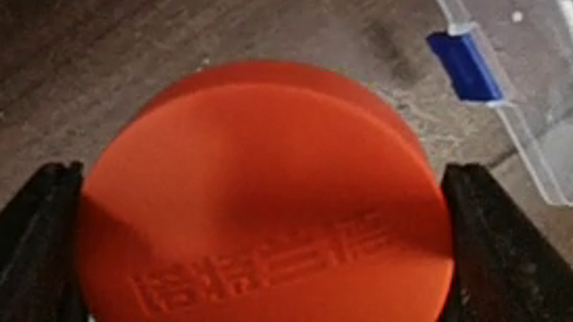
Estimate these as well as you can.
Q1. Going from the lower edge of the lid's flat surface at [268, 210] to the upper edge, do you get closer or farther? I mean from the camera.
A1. closer

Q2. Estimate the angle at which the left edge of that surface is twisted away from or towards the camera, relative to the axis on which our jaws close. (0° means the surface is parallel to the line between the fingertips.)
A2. away by 1°

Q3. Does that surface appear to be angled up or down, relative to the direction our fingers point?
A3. up

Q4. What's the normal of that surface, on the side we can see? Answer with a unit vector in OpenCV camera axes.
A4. [0.01, 0.26, -0.97]

